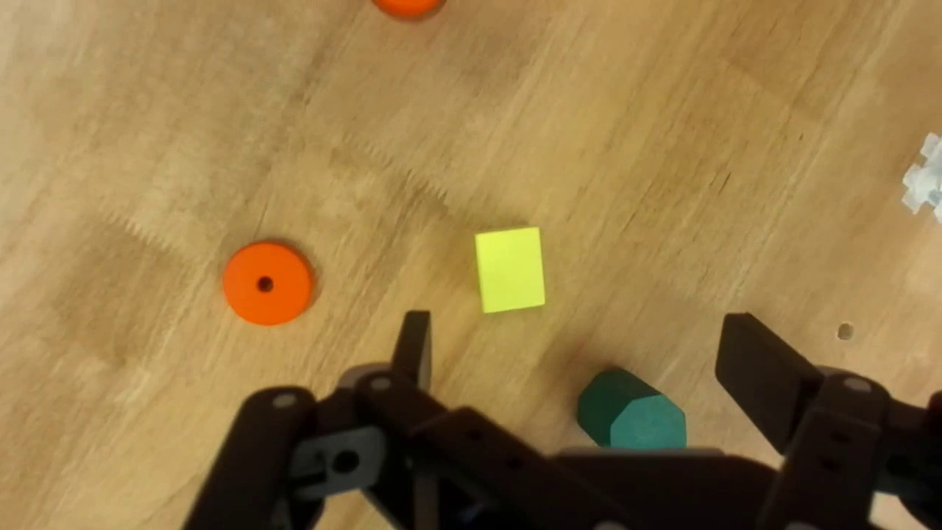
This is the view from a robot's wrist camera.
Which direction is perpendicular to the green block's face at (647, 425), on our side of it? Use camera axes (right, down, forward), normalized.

(0.13, 0.06, -0.99)

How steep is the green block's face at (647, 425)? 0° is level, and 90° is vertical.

4 degrees

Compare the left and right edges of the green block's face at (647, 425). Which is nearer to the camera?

left

